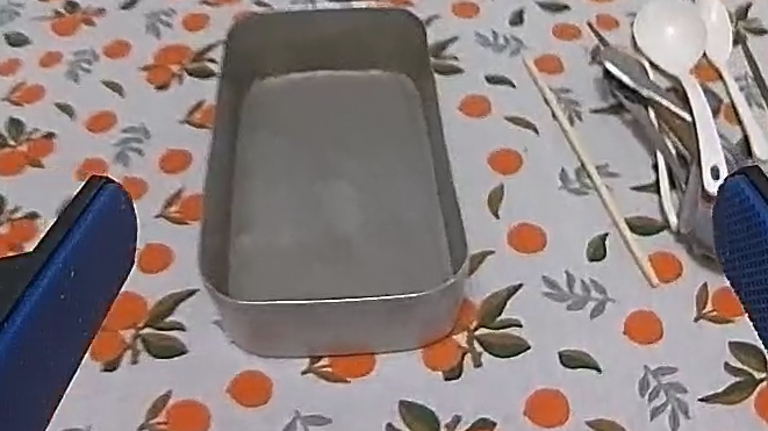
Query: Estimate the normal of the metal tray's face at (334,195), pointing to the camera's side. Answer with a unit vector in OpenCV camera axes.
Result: [-0.01, -0.59, -0.81]
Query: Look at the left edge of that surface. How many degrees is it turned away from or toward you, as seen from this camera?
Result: 5 degrees away from me
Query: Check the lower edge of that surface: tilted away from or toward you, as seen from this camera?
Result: toward me
